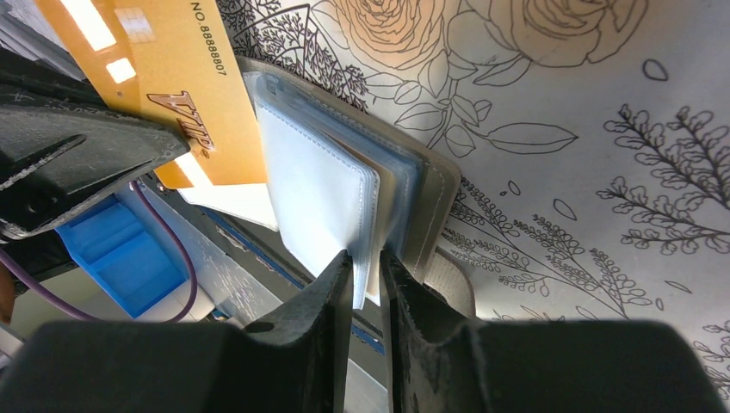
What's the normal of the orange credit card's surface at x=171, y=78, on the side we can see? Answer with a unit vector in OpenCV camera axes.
x=-0.08, y=0.73, z=-0.68
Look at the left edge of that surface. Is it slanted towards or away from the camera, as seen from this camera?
away
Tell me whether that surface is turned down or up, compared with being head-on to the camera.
down
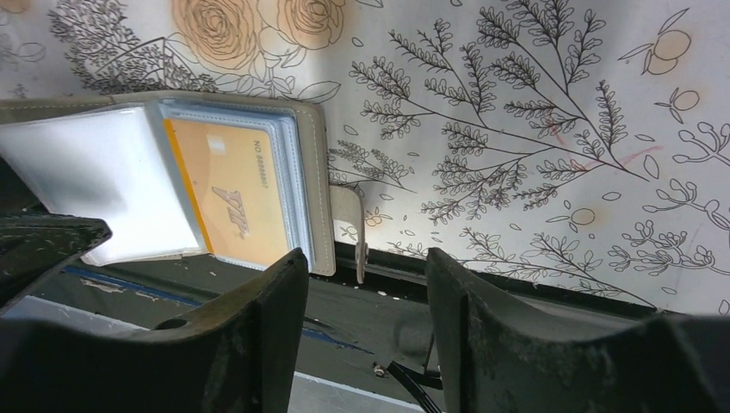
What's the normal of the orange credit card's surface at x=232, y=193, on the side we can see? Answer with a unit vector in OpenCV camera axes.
x=-0.23, y=0.58, z=-0.78
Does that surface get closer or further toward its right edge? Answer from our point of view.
closer
